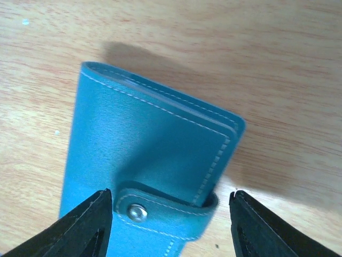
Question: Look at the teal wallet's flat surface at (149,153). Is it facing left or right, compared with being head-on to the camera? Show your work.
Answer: Normal (right, down, forward): x=-0.22, y=0.31, z=-0.92
Result: Left

